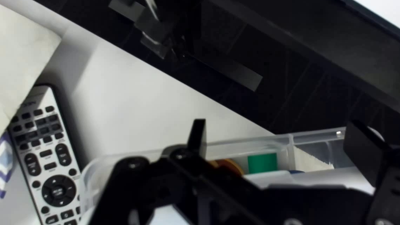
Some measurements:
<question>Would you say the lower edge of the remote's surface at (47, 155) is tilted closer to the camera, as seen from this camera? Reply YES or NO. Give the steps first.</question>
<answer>Normal (right, down, forward): [0.01, 0.08, -1.00]
Result: NO</answer>
